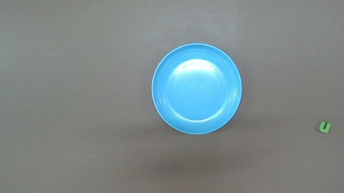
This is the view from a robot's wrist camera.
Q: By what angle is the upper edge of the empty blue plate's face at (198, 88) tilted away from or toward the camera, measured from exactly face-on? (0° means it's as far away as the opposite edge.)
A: 3 degrees toward
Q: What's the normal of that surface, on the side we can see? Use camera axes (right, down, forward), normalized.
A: [-0.08, 0.08, -0.99]
